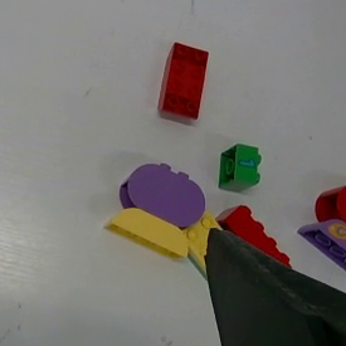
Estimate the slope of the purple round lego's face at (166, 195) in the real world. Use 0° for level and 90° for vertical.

0 degrees

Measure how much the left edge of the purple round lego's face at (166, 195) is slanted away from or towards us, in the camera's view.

18 degrees towards

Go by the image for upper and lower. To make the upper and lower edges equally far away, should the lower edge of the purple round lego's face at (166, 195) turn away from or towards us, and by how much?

turn it 11 degrees away from us

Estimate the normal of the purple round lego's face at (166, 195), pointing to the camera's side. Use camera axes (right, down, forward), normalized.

(0.32, -0.22, -0.92)

